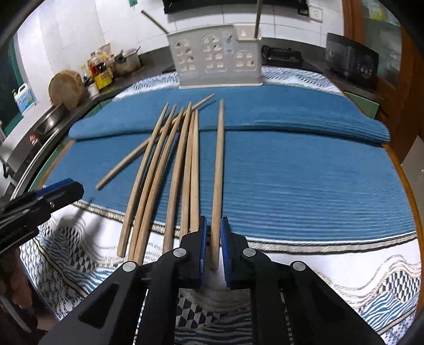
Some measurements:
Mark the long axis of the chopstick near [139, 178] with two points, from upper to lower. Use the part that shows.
[168, 103] and [121, 256]

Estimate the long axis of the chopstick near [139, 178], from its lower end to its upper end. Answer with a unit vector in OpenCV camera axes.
(0.03, -0.81, 0.58)

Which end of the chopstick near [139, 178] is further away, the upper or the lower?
upper

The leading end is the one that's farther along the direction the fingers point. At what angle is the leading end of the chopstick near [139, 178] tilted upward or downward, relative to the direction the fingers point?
up by 42 degrees

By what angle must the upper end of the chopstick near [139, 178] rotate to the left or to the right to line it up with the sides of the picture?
turn it left by 17 degrees

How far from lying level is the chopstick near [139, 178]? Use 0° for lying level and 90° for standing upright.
6 degrees

